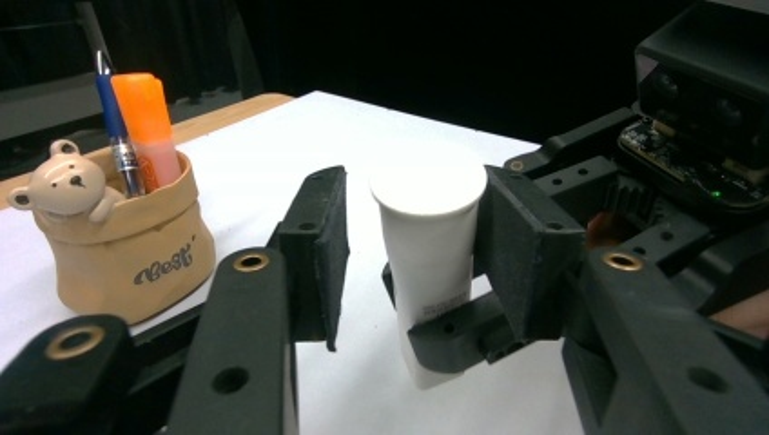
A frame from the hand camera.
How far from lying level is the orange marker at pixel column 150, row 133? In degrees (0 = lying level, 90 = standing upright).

75°

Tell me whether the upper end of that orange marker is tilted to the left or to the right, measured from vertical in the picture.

left

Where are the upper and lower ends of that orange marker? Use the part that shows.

column 135, row 73 and column 165, row 188

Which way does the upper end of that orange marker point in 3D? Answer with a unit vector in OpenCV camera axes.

x=-0.06, y=-0.94, z=-0.35

